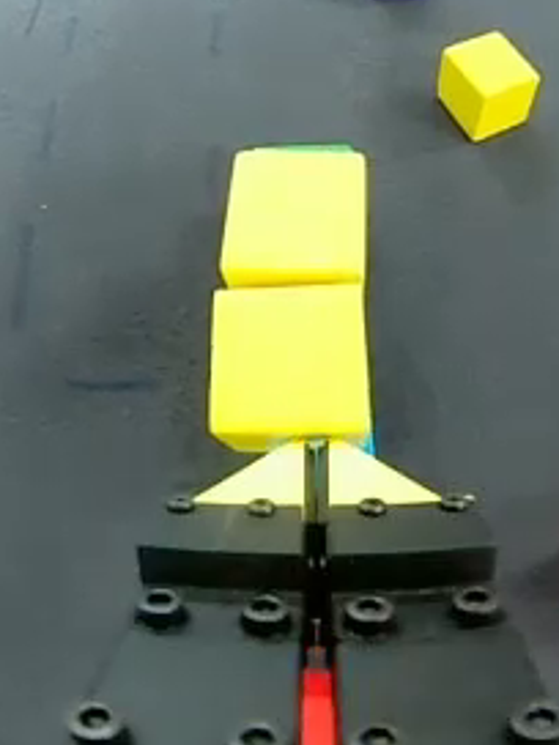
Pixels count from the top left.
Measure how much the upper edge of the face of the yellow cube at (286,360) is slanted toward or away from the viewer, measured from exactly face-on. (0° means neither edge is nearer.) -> away by 14°
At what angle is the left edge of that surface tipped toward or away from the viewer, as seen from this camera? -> away by 6°
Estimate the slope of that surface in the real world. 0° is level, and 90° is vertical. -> 1°
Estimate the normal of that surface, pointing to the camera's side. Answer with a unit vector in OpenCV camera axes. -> x=-0.11, y=-0.23, z=-0.97
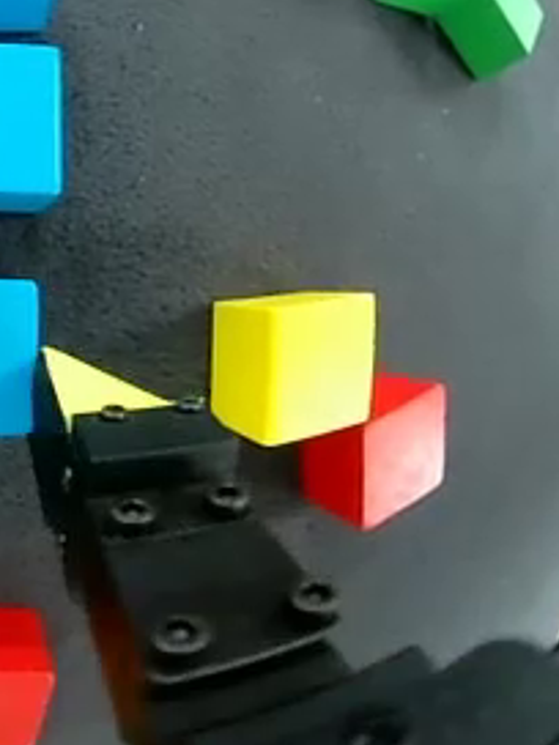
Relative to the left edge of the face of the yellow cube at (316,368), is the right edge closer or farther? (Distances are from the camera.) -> farther
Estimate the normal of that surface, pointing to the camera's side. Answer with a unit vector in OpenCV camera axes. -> x=0.52, y=0.13, z=-0.84
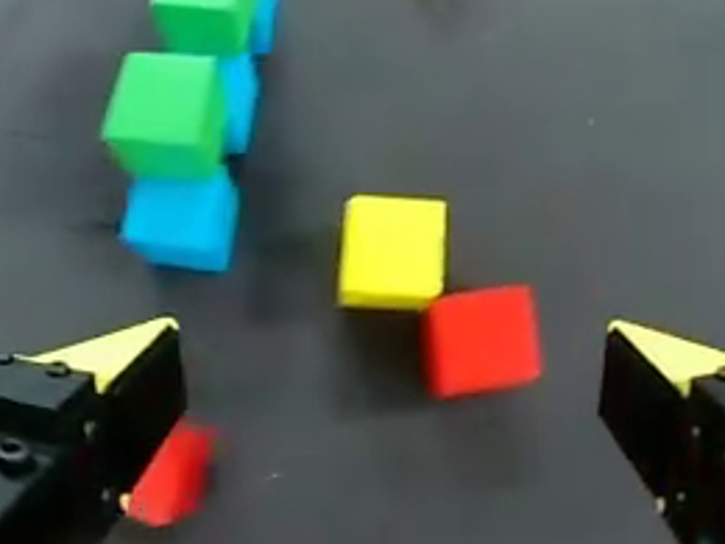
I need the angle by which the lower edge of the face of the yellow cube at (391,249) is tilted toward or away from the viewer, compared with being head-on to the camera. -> toward by 15°
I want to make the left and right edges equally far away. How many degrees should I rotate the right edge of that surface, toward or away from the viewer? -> turn it toward the viewer by 4°
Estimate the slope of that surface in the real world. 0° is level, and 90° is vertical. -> 1°
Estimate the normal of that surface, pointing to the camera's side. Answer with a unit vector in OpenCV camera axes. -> x=0.01, y=-0.21, z=-0.98
